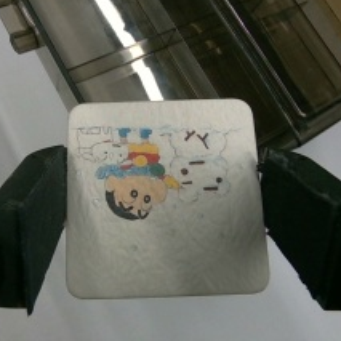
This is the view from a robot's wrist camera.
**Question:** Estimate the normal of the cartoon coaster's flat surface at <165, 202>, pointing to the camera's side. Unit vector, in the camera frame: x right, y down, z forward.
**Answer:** x=0.10, y=-0.12, z=-0.99

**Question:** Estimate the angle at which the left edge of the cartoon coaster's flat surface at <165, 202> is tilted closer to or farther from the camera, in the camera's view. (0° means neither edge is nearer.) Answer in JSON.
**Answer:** {"direction": "closer", "degrees": 5}

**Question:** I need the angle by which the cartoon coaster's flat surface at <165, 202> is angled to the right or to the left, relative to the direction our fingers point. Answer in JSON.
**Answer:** {"direction": "none", "degrees": 0}

